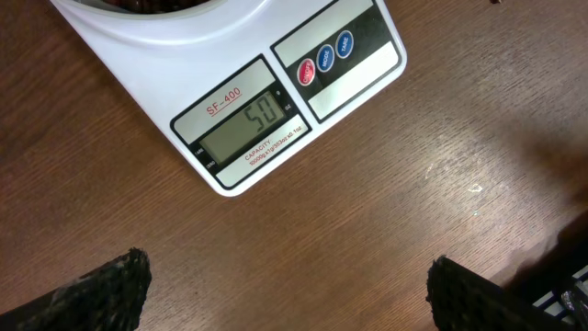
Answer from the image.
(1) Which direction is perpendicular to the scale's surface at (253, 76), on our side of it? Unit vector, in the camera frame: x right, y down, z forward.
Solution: (0.22, 0.29, -0.93)
